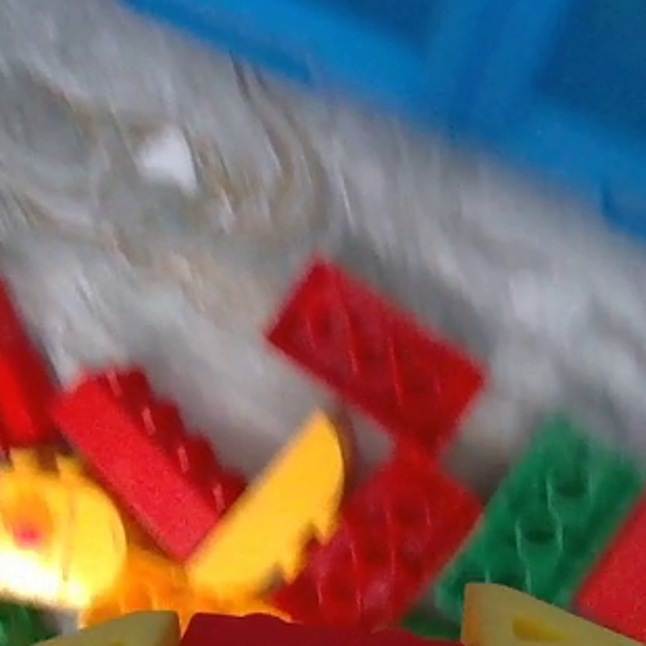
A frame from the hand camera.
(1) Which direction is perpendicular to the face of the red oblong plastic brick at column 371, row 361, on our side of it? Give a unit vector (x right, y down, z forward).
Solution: [-0.17, 0.03, -0.99]
